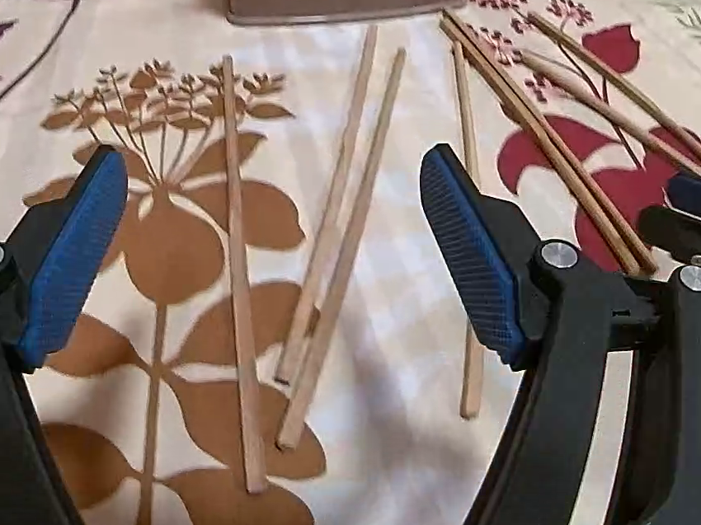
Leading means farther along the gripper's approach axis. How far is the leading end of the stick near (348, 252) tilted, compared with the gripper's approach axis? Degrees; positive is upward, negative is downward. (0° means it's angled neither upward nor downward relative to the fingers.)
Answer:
15
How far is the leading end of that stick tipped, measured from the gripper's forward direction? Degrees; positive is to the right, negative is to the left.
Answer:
19
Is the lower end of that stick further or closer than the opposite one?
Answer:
Closer.
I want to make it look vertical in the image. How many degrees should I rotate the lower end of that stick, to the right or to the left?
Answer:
Turn it 16 degrees right.
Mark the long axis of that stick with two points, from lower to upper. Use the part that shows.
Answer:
(282, 449) and (399, 47)
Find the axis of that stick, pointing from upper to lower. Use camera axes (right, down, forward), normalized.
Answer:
x=-0.21, y=0.81, z=-0.55
